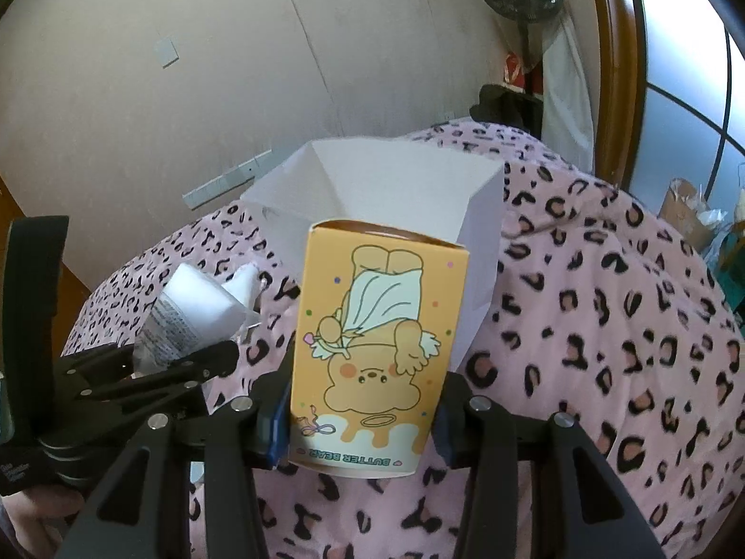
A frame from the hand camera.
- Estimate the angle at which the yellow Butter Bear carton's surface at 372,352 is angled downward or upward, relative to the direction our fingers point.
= 12 degrees upward
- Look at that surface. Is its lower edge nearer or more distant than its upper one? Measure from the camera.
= More distant
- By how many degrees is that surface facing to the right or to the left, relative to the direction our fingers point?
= 0 degrees
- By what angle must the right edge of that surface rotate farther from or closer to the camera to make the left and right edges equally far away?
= Turn it 3 degrees closer to the camera
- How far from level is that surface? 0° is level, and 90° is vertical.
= 46 degrees
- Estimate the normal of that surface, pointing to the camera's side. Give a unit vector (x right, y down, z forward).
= (0.04, 0.08, -1.00)
